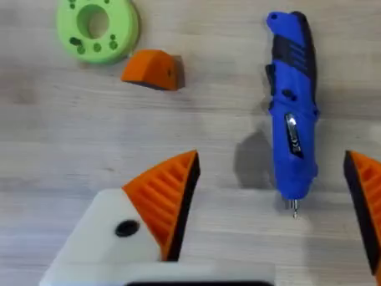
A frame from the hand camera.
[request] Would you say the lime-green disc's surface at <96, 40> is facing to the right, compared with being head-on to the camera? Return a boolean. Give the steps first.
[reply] Normal (right, down, forward): [-0.30, 0.08, -0.95]
Result: false
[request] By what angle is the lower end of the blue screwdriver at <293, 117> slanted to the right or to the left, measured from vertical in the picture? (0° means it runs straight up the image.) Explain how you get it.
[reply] Ends: lower <294, 217>; upper <293, 11>
Result: 0 degrees
